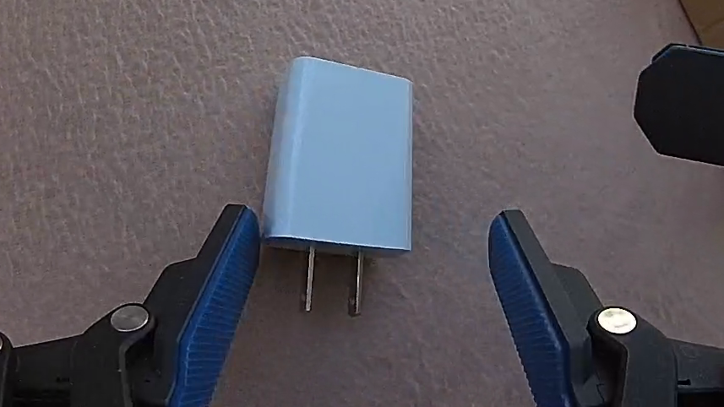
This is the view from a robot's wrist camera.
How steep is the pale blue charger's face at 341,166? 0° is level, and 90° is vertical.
4 deg

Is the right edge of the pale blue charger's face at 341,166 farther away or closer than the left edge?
Farther away

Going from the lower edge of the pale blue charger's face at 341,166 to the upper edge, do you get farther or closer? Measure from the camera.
Farther

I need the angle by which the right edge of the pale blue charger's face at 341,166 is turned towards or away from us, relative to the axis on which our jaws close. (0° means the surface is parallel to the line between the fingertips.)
Away by 22 deg

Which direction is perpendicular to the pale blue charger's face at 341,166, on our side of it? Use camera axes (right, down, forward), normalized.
(0.36, -0.22, -0.91)

